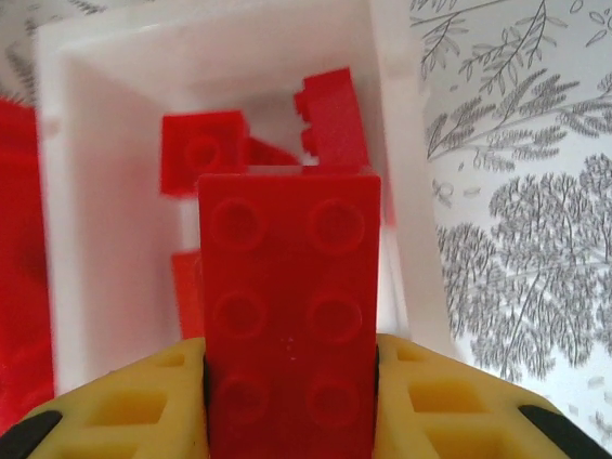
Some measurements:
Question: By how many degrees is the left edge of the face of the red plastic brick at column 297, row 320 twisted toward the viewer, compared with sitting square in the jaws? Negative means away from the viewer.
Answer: -3

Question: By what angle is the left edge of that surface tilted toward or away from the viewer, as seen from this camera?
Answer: 1 degree away

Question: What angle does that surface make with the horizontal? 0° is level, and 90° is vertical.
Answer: 15 degrees

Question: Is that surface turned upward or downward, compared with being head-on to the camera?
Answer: down

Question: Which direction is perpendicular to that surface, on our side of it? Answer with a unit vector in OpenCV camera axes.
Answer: (0.01, 0.23, -0.97)

